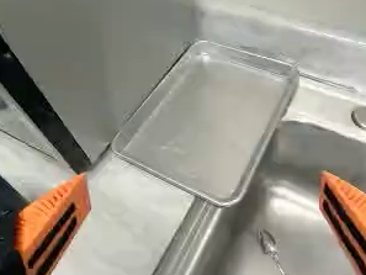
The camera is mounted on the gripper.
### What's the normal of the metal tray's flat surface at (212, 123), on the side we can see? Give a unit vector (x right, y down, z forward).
[-0.10, -0.56, -0.82]

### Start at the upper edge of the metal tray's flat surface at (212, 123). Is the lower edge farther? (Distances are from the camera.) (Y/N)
N

